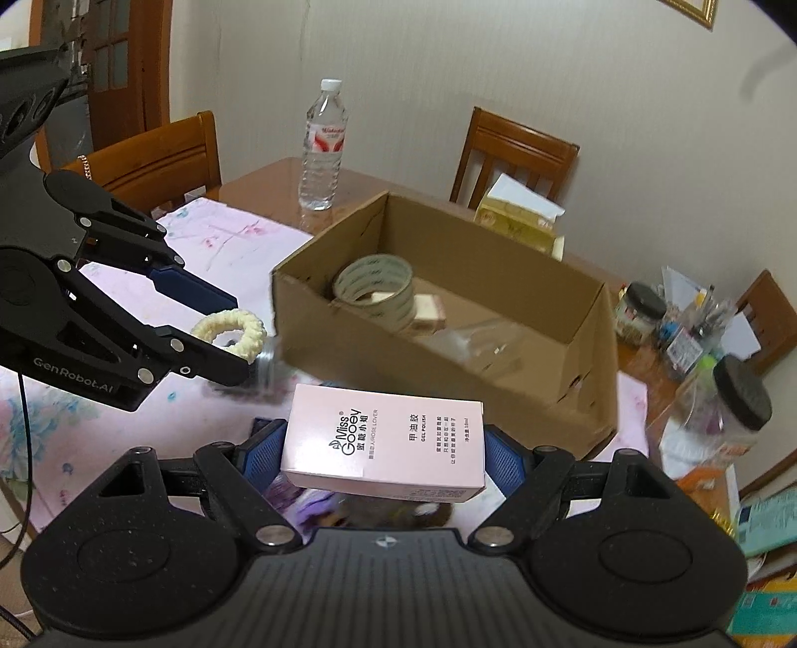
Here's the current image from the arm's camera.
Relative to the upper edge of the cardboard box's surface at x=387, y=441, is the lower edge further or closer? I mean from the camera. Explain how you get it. Normal (right, down, forward): (0.09, -0.61, -0.79)
Result: Closer.
